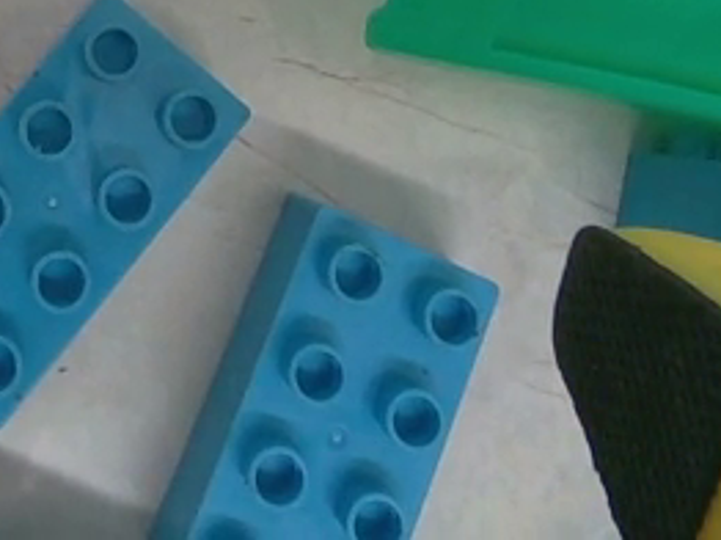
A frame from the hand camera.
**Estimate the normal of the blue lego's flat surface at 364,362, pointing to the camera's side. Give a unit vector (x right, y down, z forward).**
[0.29, 0.14, -0.95]

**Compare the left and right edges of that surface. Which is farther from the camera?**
right

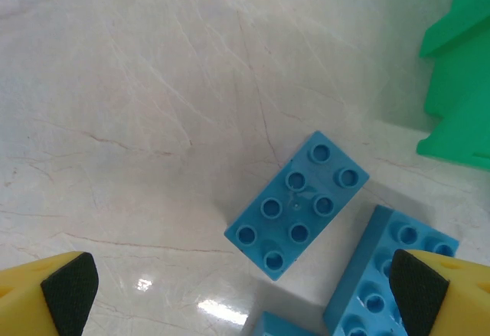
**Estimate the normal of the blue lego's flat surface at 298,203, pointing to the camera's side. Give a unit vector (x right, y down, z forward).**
[-0.05, 0.01, -1.00]

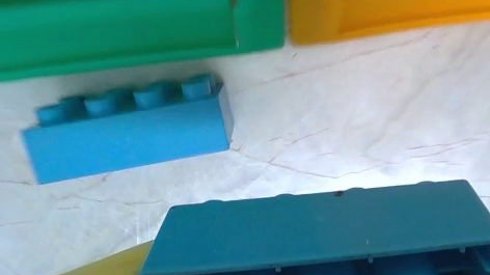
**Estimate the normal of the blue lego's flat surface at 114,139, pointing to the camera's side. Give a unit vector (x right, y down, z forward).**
[-0.02, 0.29, -0.96]

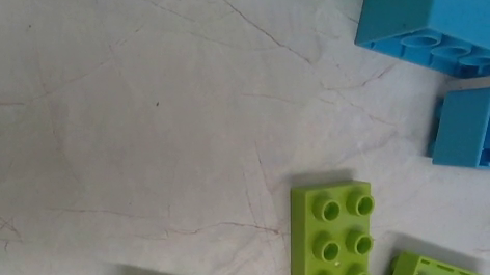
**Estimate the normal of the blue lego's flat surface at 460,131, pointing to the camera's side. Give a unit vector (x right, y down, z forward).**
[-0.86, -0.12, -0.50]

